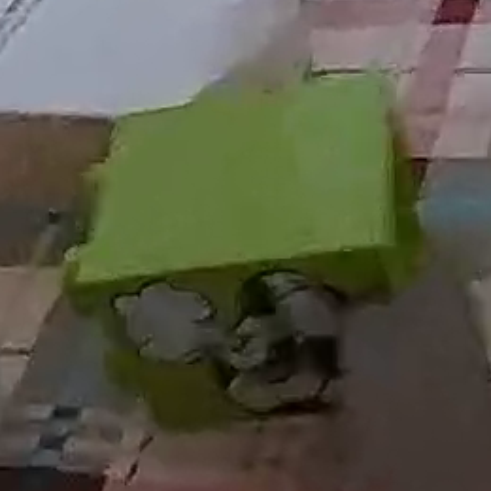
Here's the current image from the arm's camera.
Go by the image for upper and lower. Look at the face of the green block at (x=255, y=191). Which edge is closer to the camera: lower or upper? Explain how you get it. Normal (right, down, forward): (-0.26, -0.66, -0.71)
Result: lower
